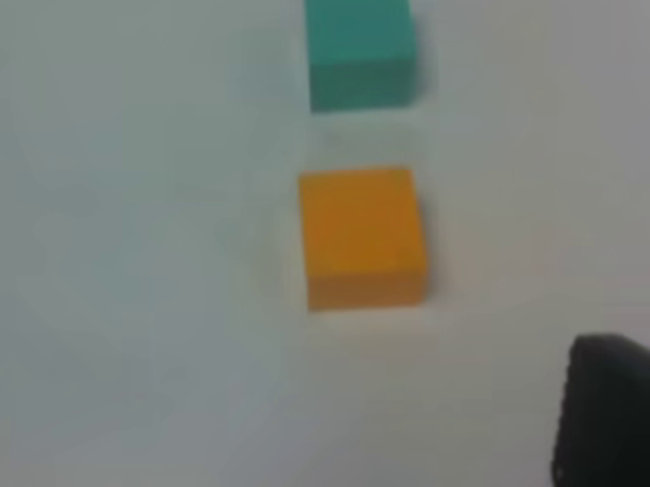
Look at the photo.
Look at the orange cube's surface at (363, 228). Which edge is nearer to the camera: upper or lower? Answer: Lower.
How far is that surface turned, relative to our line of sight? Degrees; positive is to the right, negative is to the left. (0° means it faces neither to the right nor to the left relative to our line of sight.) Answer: 3
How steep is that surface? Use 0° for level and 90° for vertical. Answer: 3 degrees.
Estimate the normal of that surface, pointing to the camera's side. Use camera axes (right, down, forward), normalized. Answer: x=0.01, y=-0.38, z=-0.92
